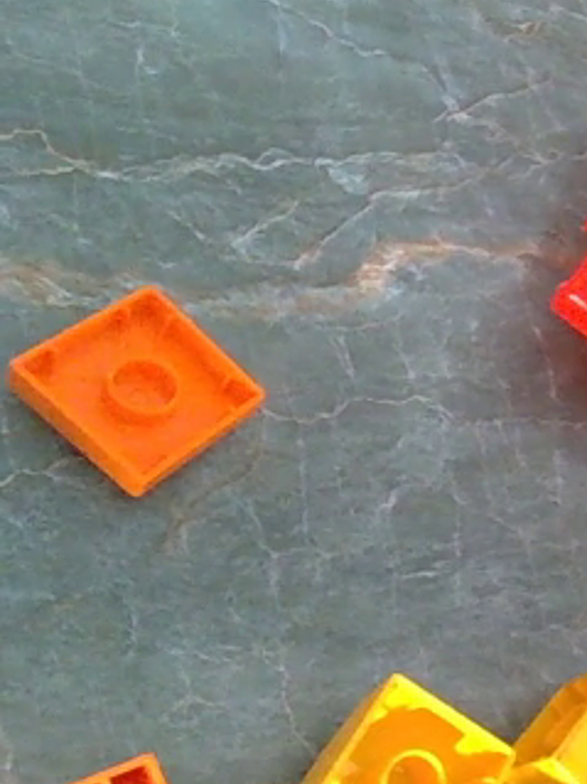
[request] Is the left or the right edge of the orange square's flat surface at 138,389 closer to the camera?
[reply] Left.
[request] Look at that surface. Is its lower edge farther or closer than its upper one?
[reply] Closer.
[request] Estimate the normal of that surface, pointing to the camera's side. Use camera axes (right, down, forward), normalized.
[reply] [0.27, -0.33, -0.90]
